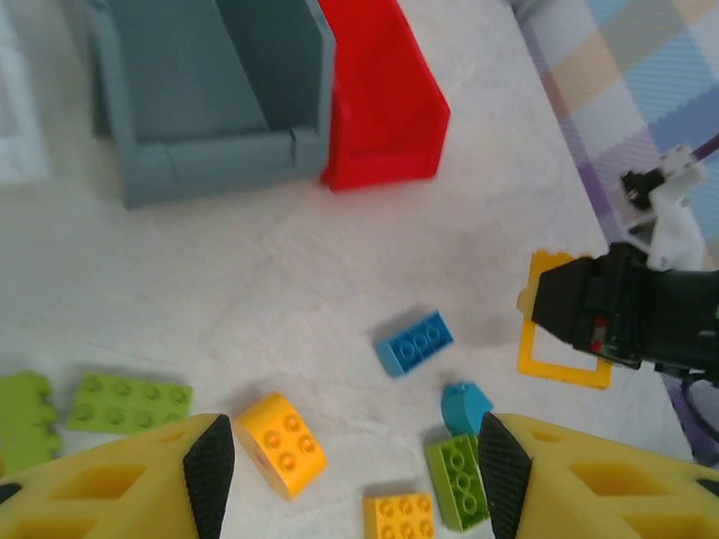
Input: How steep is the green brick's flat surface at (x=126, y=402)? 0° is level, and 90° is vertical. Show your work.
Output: Normal (right, down, forward): x=0.47, y=-0.34, z=-0.81
Up: x=0.47, y=-0.34, z=-0.81
Result: 0°
